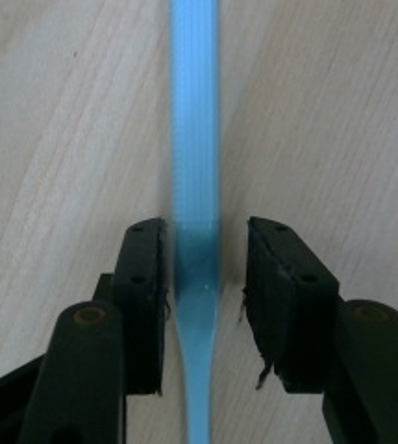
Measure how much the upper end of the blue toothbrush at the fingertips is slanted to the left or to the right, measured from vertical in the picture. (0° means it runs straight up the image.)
0 degrees
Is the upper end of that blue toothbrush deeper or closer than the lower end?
closer
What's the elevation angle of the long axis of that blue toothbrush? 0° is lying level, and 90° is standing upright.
2 degrees
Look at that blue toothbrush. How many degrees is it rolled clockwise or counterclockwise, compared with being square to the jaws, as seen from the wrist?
1 degree counterclockwise
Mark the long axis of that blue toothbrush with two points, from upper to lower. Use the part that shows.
x=194, y=0 and x=197, y=443
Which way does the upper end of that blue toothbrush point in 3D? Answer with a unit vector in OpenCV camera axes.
x=0.00, y=-0.99, z=-0.13
